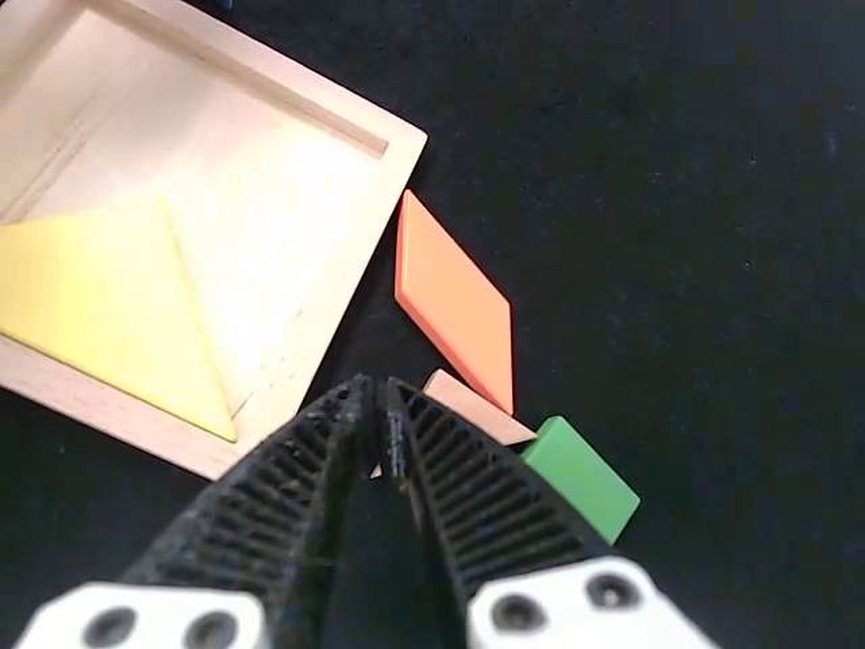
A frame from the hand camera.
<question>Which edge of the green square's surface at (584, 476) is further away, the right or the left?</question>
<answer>Right</answer>
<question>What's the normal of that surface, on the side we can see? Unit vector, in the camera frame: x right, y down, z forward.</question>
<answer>[0.30, -0.28, -0.91]</answer>
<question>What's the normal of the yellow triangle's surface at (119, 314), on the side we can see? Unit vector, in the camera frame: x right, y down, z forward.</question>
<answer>[0.30, -0.30, -0.91]</answer>
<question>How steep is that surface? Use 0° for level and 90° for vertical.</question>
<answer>1°</answer>
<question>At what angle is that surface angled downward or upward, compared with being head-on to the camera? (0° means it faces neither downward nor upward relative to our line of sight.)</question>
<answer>Up by 19°</answer>
